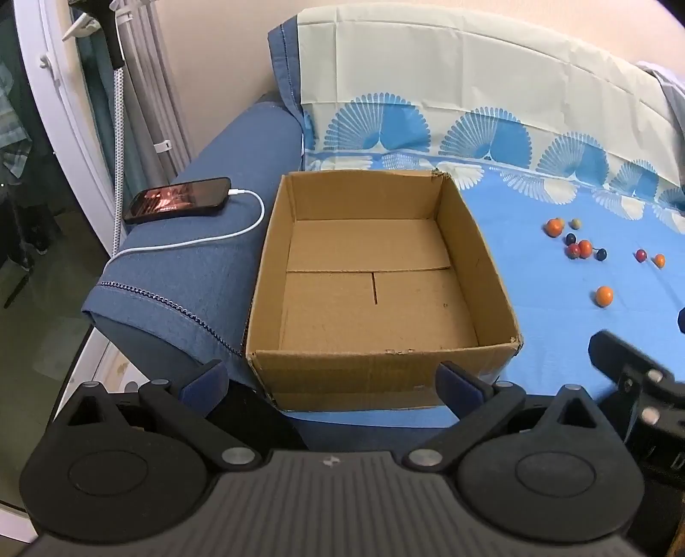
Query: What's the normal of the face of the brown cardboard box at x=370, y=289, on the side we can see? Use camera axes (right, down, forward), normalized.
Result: x=-0.02, y=-0.66, z=-0.75
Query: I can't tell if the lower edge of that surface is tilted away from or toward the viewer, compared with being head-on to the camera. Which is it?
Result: toward
